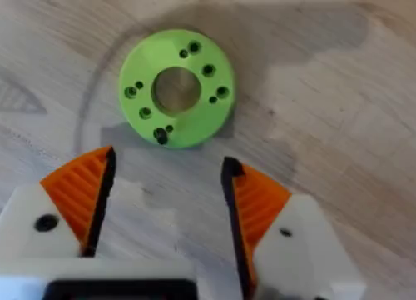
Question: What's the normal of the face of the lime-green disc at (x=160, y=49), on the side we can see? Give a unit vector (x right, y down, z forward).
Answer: (0.07, 0.32, -0.94)

